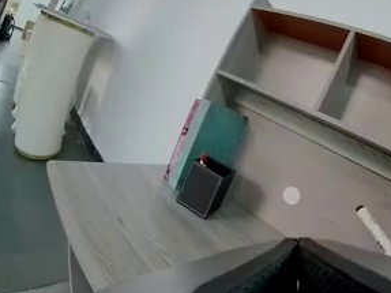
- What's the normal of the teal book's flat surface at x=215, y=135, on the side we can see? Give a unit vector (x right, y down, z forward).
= (0.57, 0.43, -0.71)
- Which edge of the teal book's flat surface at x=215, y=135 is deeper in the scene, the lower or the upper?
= The lower edge.
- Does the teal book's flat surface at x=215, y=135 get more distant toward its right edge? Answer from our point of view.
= Yep.
